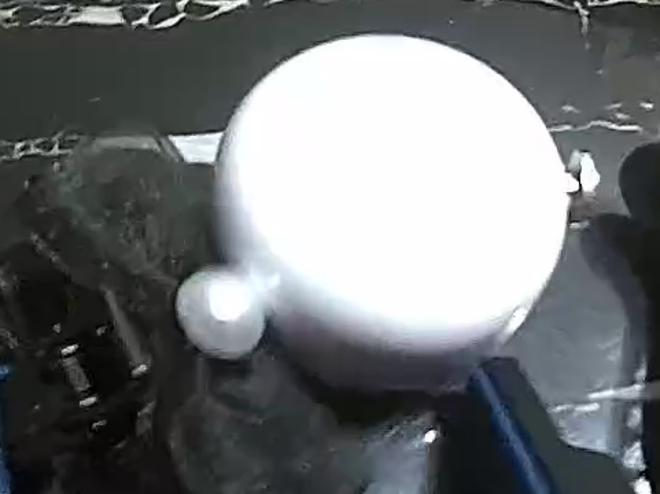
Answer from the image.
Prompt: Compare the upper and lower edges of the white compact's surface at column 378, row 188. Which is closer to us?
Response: Lower

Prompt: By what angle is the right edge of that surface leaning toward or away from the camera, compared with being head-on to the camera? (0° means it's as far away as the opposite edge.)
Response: 9° away

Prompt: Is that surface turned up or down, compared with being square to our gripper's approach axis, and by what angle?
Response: 46° up

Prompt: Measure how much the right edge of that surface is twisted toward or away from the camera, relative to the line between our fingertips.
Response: 0°

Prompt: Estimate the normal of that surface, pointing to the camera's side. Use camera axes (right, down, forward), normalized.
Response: x=0.09, y=-0.41, z=-0.91

